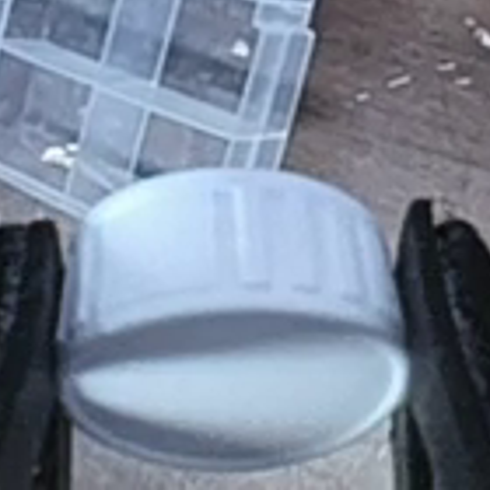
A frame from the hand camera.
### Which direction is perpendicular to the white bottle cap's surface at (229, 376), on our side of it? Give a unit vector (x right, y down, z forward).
[0.05, 0.75, -0.66]

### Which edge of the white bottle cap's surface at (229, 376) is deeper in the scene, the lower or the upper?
The lower edge

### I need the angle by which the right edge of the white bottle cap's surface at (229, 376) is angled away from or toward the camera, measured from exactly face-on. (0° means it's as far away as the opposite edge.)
Away from the camera by 4°

